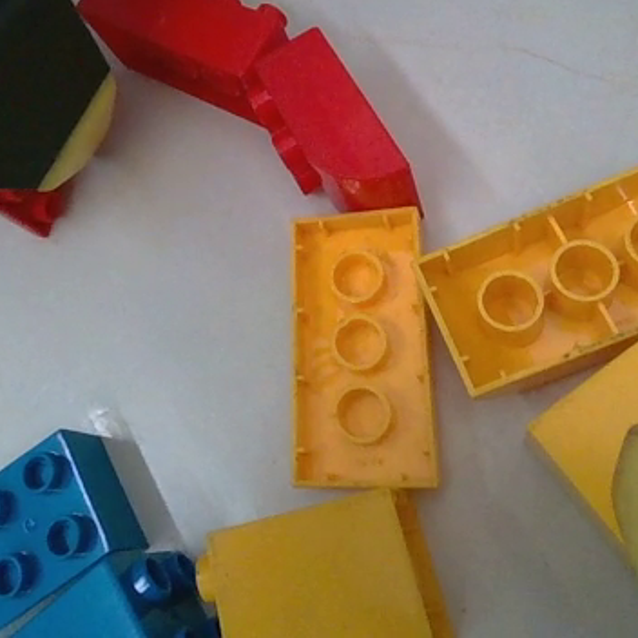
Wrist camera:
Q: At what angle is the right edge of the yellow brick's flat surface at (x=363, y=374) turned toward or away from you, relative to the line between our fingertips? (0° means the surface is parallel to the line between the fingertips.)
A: 19° toward me
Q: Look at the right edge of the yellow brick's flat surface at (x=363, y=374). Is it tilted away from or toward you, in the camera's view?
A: toward me
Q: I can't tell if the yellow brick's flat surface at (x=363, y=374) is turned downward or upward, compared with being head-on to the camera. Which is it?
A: upward
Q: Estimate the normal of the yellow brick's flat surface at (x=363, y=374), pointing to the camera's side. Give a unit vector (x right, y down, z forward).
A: x=-0.24, y=-0.24, z=-0.94
